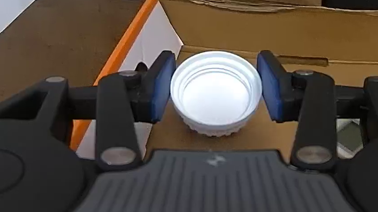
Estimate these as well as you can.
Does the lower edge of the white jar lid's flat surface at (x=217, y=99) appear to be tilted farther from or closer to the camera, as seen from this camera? Closer to the camera.
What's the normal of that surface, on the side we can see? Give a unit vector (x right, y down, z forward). (-0.05, -0.28, -0.96)
